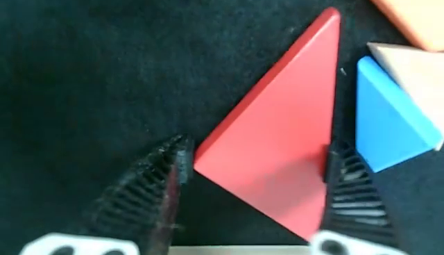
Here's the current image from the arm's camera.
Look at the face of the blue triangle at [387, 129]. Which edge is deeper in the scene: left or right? left
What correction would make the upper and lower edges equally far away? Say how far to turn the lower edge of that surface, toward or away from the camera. turn it 26° toward the camera
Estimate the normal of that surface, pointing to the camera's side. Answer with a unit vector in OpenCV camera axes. [-0.76, 0.38, -0.53]
